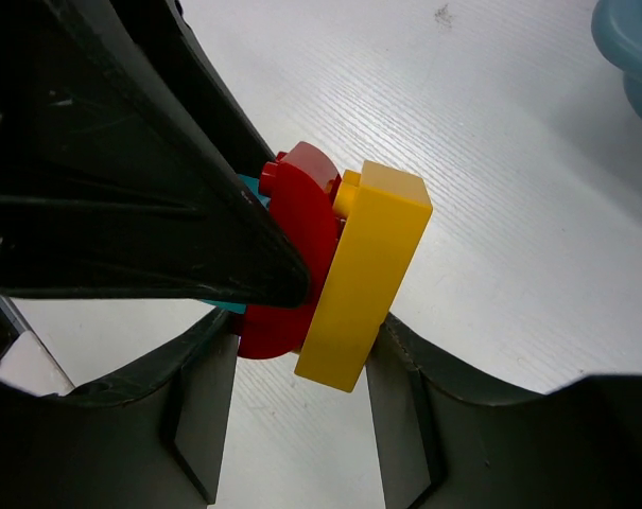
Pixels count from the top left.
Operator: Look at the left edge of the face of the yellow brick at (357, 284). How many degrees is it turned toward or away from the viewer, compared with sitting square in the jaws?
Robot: Away by 7 deg.
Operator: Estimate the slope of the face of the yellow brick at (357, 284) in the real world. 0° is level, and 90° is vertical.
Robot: 32 deg.
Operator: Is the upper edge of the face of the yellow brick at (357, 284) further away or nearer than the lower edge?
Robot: Nearer.
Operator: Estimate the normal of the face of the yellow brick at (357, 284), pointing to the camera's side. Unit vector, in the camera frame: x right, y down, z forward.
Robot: x=-0.09, y=0.39, z=-0.92
